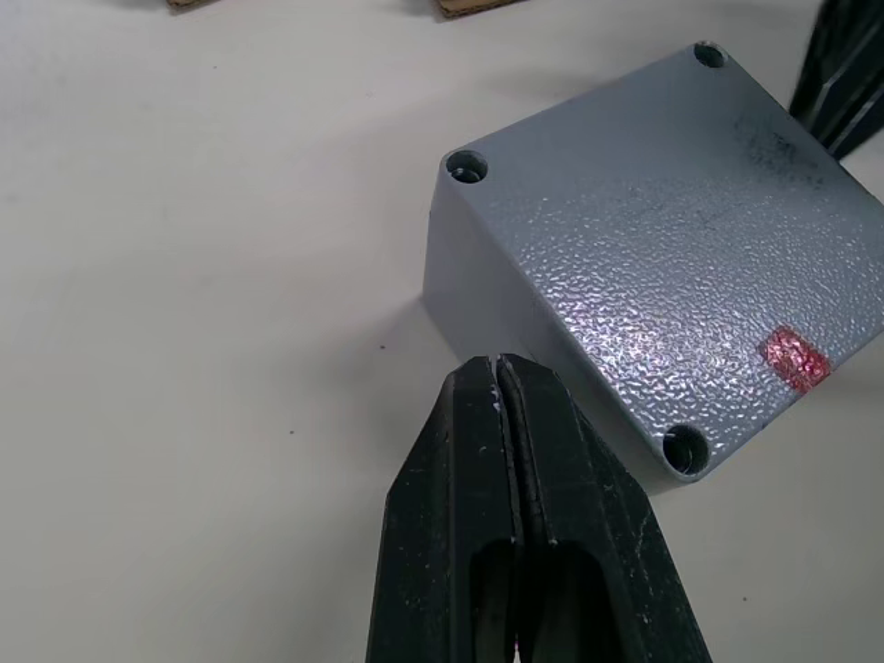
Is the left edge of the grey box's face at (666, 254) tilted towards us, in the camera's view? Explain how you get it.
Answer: Normal (right, down, forward): [0.12, -0.38, -0.92]
Result: Yes.
